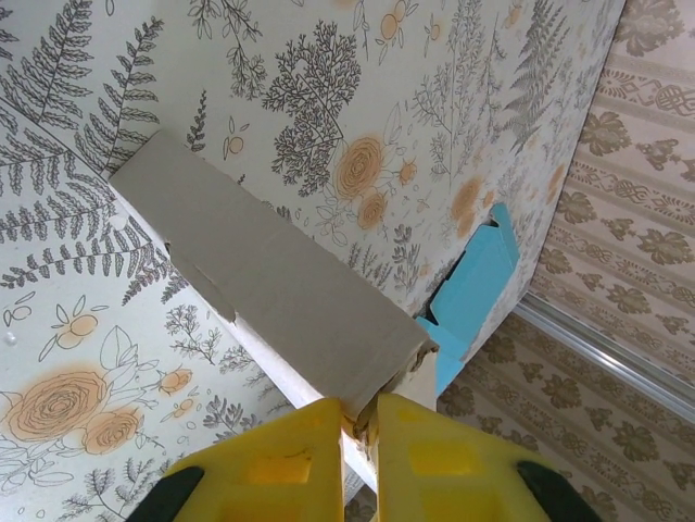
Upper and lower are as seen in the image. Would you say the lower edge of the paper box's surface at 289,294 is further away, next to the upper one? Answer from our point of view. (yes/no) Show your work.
Normal (right, down, forward): (-0.25, -0.46, -0.85)
Result: no
